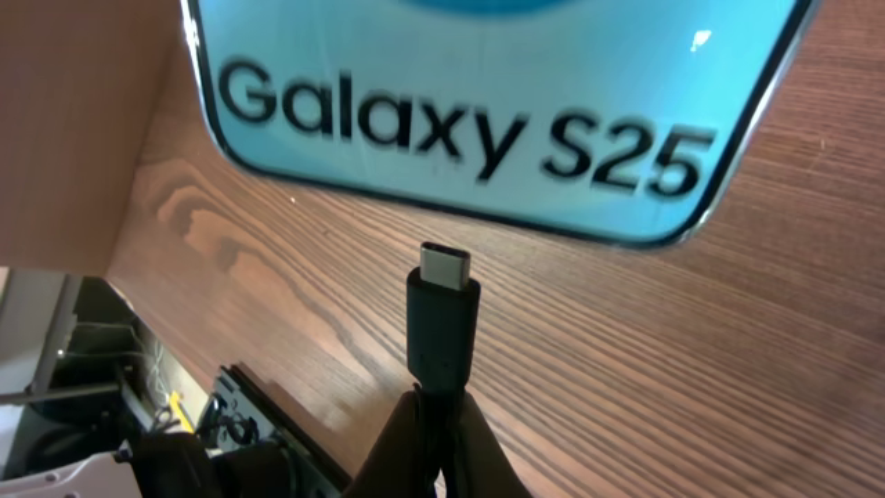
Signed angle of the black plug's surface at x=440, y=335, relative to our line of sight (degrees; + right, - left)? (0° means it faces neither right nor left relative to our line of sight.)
-15
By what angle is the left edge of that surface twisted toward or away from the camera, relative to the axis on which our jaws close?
Away by 13°.
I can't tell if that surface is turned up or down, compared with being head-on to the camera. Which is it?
Down.
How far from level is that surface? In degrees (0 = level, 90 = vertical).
34°.
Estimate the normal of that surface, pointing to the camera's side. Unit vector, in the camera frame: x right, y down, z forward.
(-0.22, 0.35, -0.91)
